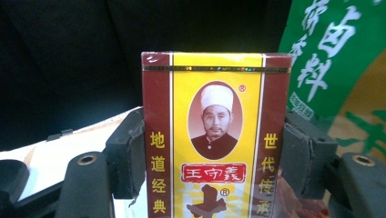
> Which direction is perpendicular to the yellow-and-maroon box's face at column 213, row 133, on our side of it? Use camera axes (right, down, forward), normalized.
(0.00, 0.20, -0.98)
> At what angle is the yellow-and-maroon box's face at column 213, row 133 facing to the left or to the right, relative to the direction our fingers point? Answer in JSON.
{"direction": "none", "degrees": 0}
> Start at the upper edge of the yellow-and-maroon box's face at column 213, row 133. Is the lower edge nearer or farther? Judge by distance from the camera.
farther
